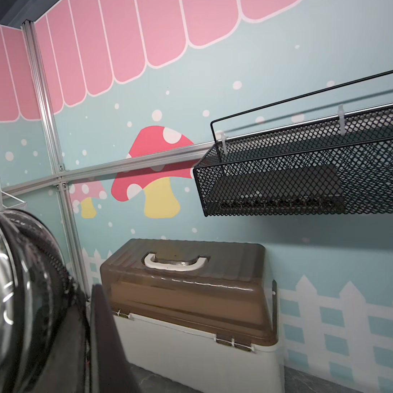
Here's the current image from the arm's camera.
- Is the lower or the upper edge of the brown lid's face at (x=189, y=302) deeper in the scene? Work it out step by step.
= Normal (right, down, forward): x=-0.25, y=0.28, z=-0.93
Result: The lower edge
